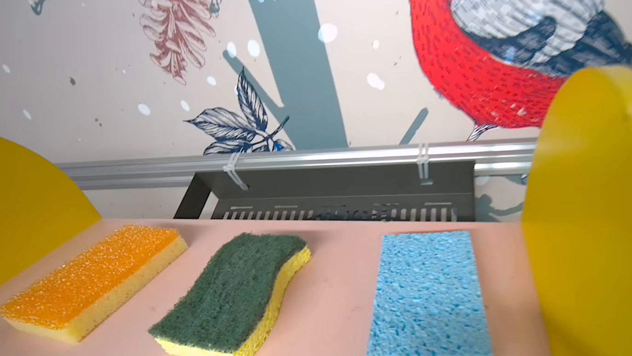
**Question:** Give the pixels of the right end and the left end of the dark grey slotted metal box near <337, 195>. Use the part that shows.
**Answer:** <475, 194> and <173, 197>

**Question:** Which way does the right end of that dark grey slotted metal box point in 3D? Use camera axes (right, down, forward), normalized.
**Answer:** [0.91, -0.05, -0.40]

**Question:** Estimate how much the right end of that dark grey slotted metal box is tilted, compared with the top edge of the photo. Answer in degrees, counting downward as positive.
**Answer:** -1

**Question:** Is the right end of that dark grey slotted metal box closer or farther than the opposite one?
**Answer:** closer

